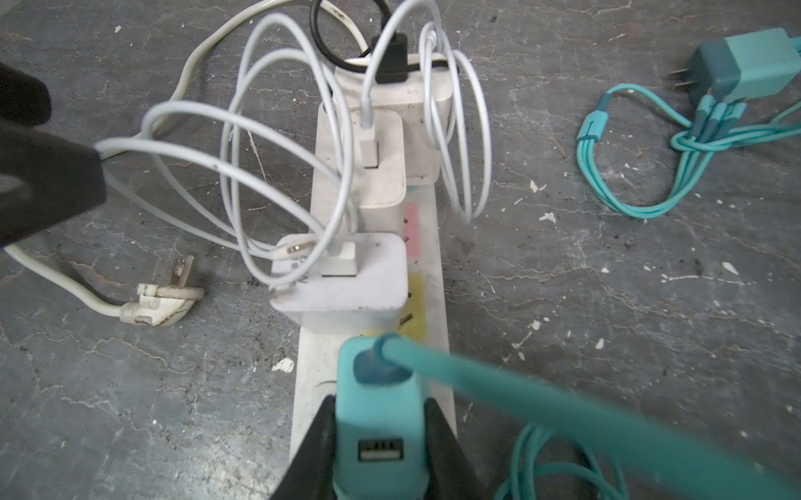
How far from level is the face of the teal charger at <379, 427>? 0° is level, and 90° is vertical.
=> 2 degrees
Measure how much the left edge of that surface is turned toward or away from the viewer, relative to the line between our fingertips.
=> Away from the viewer by 2 degrees
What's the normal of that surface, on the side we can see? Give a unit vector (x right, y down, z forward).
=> (0.02, -0.34, -0.94)
